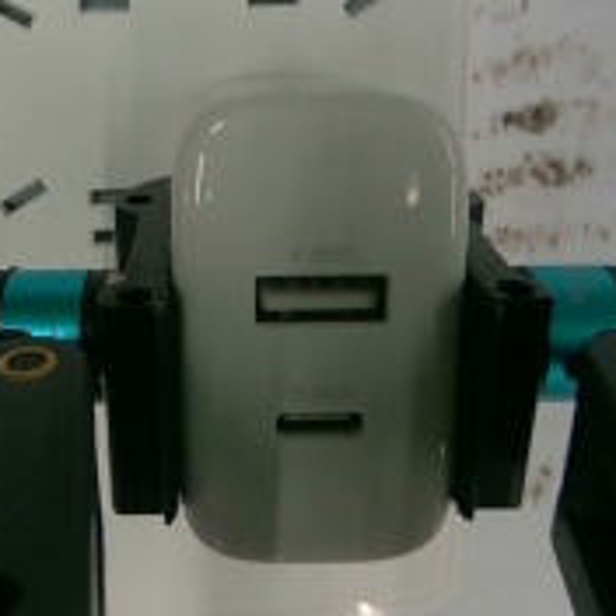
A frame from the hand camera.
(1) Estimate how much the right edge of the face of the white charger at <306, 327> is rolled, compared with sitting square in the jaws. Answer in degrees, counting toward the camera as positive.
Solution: 1
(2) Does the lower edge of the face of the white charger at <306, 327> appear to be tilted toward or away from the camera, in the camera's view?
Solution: away
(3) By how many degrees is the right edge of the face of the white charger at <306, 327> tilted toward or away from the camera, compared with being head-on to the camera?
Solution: away by 6 degrees
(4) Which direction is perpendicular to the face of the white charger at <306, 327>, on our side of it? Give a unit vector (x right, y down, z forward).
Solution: (0.11, 0.30, -0.95)
